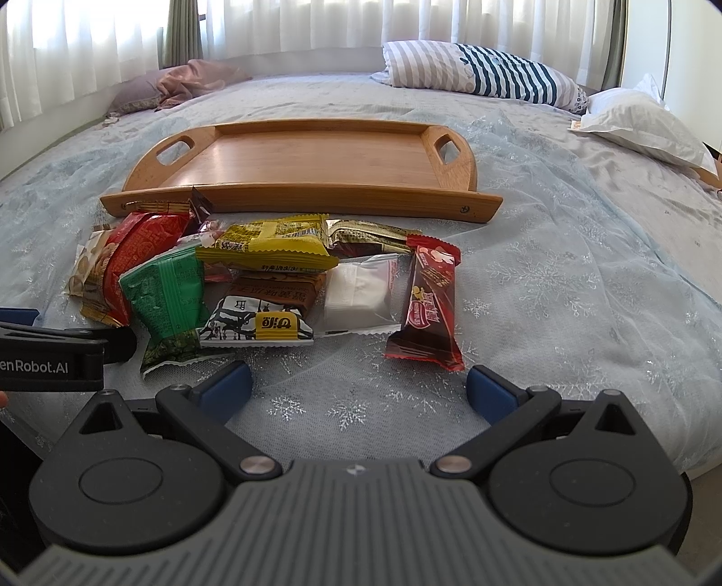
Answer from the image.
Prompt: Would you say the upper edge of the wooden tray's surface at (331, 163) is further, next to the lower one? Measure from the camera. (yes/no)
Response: yes

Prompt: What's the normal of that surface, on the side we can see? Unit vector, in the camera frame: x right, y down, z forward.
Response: x=0.02, y=-0.76, z=-0.65

